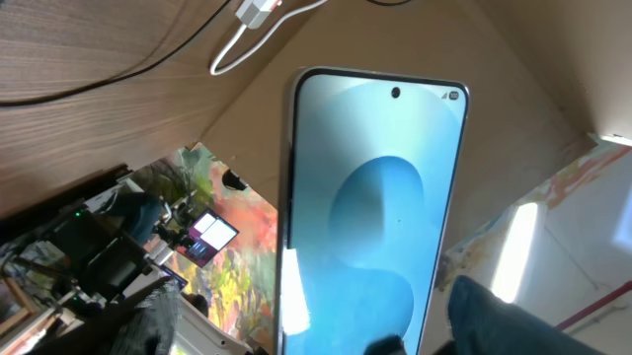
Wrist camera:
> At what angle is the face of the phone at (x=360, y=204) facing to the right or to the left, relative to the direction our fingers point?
26° right
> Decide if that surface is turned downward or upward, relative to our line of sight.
down
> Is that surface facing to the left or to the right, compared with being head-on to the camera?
right
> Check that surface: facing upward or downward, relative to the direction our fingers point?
up
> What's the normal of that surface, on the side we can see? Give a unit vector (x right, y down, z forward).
x=0.43, y=0.25, z=-0.87
